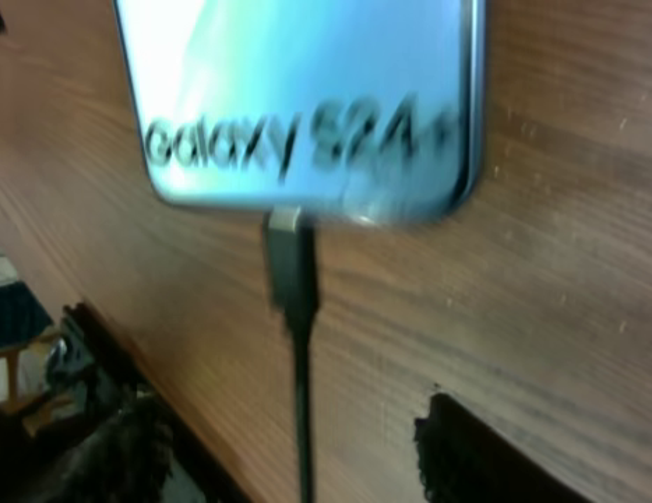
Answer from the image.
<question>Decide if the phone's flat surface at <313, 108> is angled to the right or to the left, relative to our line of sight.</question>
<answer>left</answer>
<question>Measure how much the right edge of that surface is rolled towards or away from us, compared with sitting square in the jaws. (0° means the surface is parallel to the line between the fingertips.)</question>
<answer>26 degrees towards</answer>
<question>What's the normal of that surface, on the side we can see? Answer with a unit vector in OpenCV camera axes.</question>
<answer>(-0.41, 0.29, -0.87)</answer>
